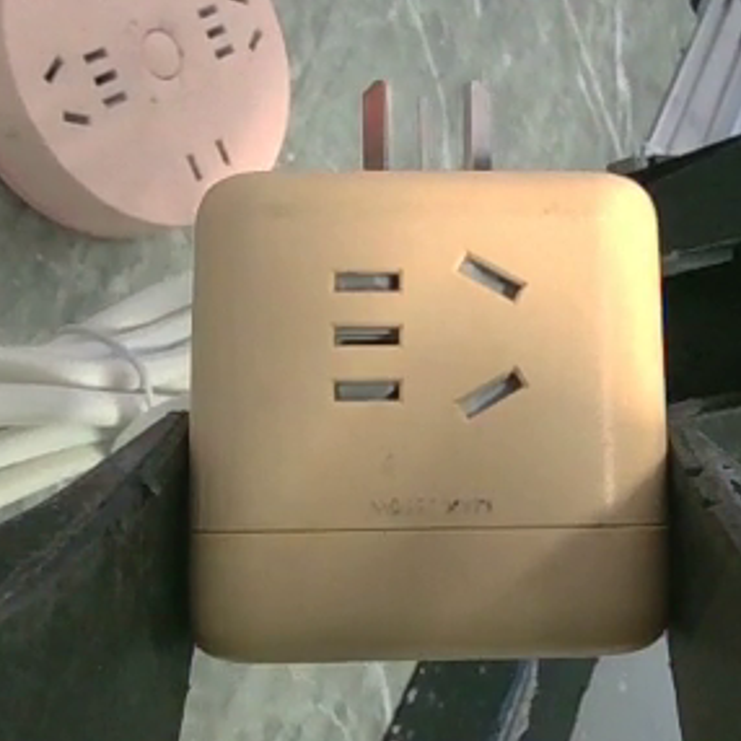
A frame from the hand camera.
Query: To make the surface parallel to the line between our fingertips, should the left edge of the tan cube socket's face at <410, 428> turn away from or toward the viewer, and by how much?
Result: Turn it away from the viewer by 4°
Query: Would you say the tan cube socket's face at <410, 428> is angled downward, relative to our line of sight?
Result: Yes
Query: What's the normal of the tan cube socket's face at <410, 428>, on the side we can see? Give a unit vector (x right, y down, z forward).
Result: x=-0.03, y=0.14, z=-0.99
